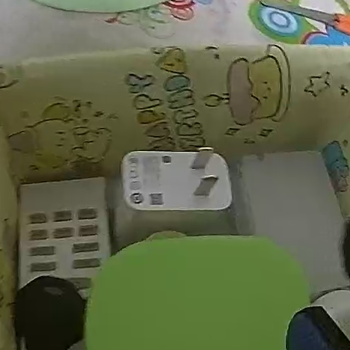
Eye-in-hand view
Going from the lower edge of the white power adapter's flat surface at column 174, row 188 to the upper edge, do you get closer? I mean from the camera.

No.

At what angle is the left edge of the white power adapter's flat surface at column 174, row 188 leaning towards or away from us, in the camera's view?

Towards by 13°.

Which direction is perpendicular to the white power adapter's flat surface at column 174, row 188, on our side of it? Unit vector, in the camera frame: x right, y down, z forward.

(0.20, -0.43, -0.88)

